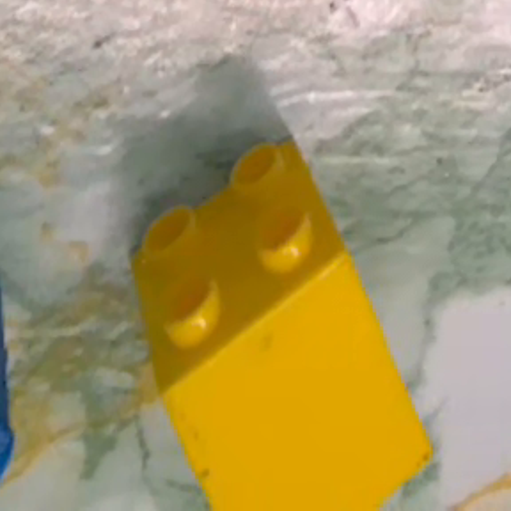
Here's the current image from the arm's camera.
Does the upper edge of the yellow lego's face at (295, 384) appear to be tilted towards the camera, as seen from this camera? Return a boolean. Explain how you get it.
Normal (right, down, forward): x=0.28, y=0.52, z=-0.81
Result: true

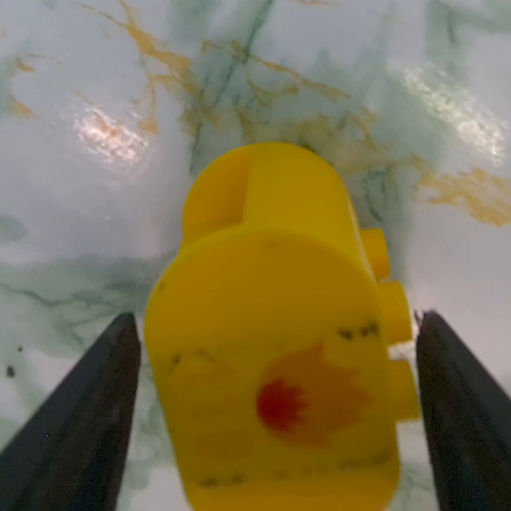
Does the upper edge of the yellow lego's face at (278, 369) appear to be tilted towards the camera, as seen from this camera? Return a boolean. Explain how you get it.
Normal (right, down, forward): x=-0.02, y=0.54, z=-0.84
Result: true

